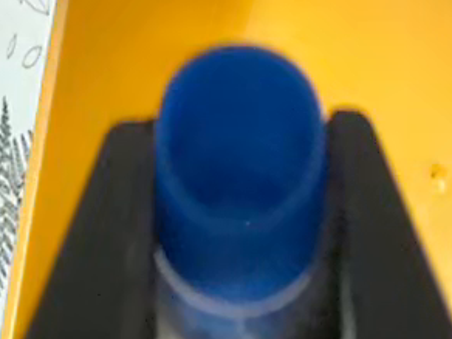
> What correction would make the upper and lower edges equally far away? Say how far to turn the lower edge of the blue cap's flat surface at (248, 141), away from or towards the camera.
Turn it 2 degrees away from the camera
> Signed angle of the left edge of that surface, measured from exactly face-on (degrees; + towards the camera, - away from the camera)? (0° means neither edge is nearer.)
-6
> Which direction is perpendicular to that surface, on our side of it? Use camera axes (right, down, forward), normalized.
x=-0.13, y=-0.02, z=-0.99
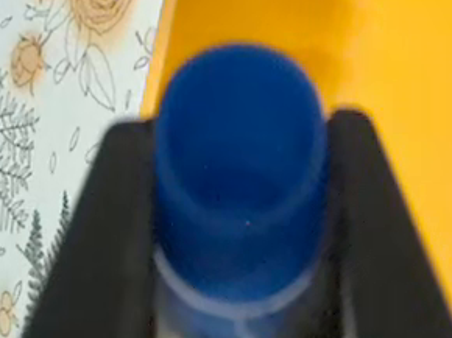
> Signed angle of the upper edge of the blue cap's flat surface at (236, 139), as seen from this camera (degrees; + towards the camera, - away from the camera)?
6
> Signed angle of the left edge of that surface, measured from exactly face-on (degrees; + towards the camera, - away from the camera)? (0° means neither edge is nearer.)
-2
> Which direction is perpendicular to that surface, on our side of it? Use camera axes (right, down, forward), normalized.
x=-0.05, y=0.12, z=-0.99
